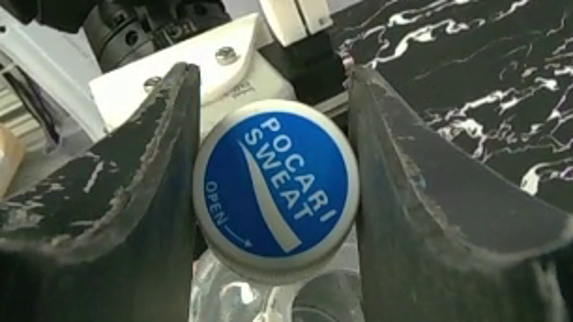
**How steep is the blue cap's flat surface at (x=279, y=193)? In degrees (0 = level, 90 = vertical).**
36°

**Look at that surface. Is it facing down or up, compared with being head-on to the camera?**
up

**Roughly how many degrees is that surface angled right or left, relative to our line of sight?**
2° left

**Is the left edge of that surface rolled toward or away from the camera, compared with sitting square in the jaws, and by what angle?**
1° away from the camera

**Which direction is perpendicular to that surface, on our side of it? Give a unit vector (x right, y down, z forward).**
[-0.02, -0.21, -0.98]

